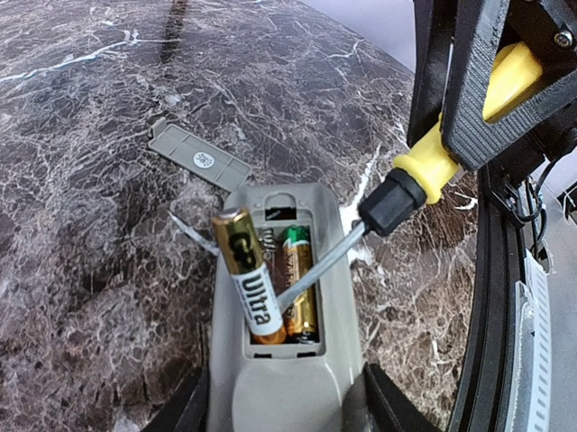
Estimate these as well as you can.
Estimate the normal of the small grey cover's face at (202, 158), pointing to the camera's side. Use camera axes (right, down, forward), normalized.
[0.39, -0.53, -0.75]
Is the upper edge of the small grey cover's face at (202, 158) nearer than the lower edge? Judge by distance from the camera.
No
